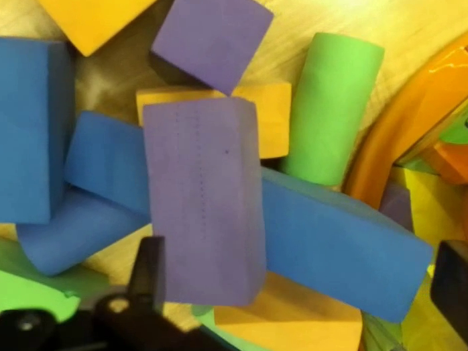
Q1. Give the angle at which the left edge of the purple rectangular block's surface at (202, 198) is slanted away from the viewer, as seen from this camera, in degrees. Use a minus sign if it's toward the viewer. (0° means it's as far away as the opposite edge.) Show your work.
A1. Normal (right, down, forward): [-0.18, 0.06, -0.98]
Result: 14

